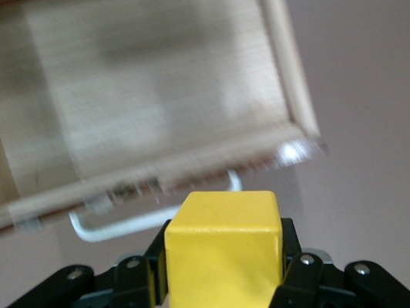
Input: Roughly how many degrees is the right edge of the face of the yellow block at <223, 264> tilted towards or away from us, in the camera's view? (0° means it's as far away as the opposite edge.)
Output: 7 degrees towards.
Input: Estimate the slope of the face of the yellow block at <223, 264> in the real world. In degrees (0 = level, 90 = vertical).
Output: 6 degrees.
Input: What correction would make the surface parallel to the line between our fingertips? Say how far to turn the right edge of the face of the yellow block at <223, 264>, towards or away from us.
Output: Turn it 3 degrees away from us.
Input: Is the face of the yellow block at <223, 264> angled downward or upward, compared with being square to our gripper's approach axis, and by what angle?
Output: 2 degrees up.
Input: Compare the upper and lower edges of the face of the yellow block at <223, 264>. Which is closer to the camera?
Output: Upper.
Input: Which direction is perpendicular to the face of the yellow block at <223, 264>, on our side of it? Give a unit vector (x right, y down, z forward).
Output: x=-0.18, y=0.19, z=-0.97
